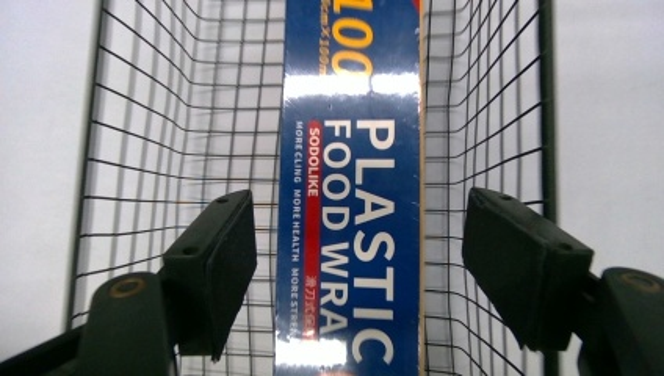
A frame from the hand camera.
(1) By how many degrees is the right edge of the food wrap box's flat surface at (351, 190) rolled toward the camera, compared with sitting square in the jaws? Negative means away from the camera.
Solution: 6
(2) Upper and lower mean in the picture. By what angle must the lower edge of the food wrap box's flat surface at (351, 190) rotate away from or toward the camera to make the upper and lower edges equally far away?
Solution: Turn it 5° away from the camera.
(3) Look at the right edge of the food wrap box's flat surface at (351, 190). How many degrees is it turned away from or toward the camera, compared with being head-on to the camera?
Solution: 2° toward.
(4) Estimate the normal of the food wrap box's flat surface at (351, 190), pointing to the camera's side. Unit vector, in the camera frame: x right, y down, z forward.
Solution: [-0.10, -0.09, -0.99]
